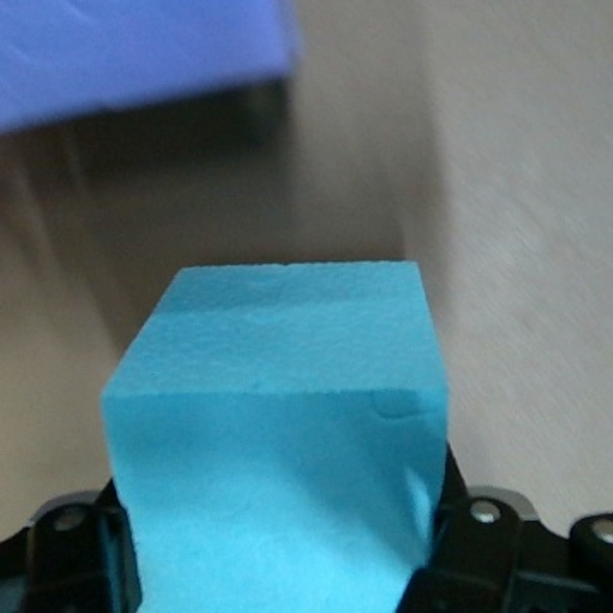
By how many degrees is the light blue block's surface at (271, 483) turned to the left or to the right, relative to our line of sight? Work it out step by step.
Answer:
Normal (right, down, forward): x=-0.06, y=0.42, z=-0.90
Result: 7° left
